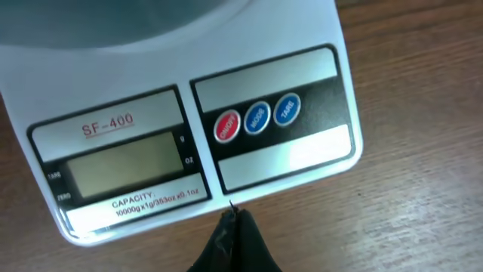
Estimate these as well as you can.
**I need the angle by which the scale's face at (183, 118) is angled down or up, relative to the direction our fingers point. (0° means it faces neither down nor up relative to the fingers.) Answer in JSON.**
{"direction": "up", "degrees": 18}

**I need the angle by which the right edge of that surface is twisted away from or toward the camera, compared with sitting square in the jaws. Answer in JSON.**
{"direction": "away", "degrees": 5}

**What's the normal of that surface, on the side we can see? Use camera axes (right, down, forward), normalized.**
(0.08, 0.14, -0.99)

